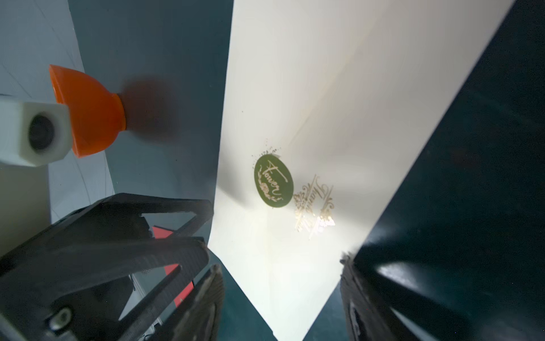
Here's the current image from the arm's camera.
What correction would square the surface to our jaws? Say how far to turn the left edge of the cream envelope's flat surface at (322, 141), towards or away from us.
turn it 39° towards us
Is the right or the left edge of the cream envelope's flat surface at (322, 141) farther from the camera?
left
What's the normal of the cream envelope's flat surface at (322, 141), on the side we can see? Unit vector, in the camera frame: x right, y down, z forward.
[-0.66, 0.23, -0.72]
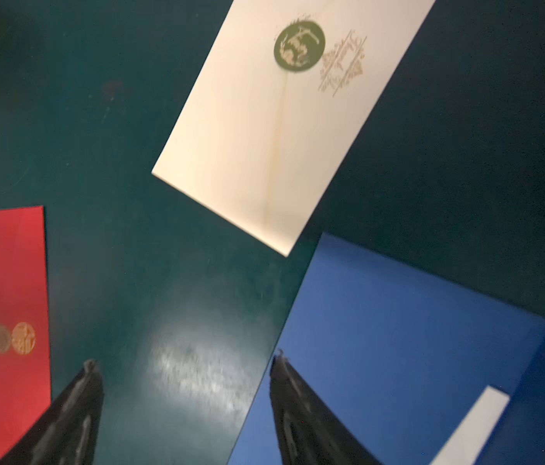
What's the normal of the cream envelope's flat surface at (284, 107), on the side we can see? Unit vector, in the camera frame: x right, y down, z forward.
[0.01, 0.02, -1.00]
